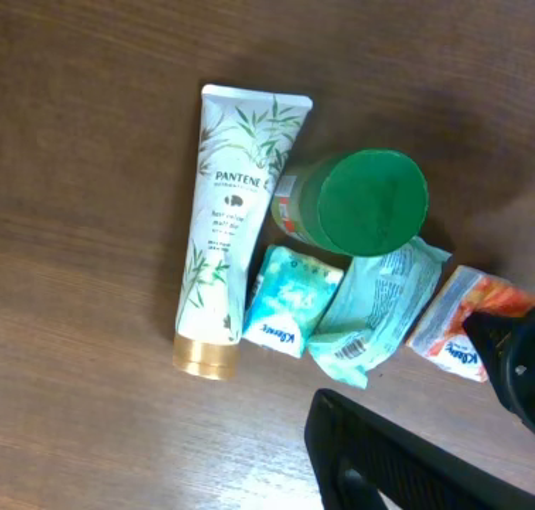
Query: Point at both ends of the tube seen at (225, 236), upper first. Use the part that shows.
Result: (256, 90) and (195, 375)
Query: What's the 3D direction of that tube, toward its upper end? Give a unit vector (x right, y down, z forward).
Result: [0.20, -0.98, 0.02]
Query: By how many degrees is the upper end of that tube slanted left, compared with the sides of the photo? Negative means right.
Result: -12
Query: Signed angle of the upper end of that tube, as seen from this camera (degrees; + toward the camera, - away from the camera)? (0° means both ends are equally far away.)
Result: -3
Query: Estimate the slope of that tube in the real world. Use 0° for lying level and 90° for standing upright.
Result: 6 deg.
